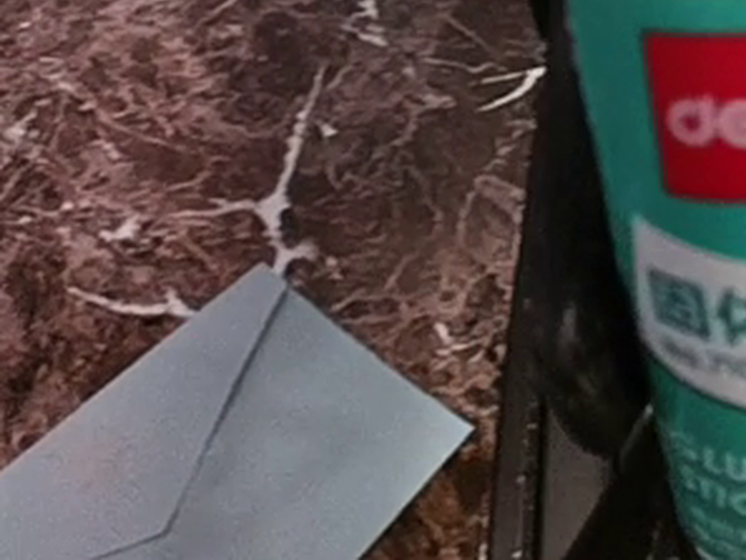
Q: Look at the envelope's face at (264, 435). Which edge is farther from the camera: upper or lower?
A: Upper
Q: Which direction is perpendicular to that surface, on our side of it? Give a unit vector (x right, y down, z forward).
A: [0.03, -0.60, -0.80]
